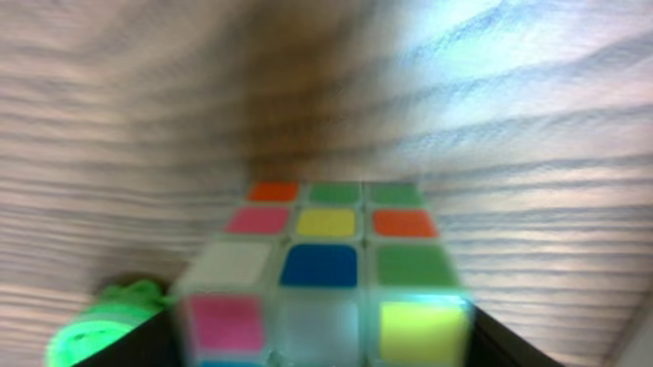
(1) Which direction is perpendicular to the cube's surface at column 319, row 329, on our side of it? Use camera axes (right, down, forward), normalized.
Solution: x=-0.02, y=0.31, z=-0.95
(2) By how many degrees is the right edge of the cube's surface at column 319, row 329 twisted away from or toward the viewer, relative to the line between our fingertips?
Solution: Toward by 1 degree.
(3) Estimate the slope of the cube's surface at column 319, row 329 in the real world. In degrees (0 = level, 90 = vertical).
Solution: 5 degrees.
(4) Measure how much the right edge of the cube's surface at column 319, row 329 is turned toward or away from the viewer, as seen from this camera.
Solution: Toward by 2 degrees.
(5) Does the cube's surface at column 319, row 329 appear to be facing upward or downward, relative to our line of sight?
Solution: Down.
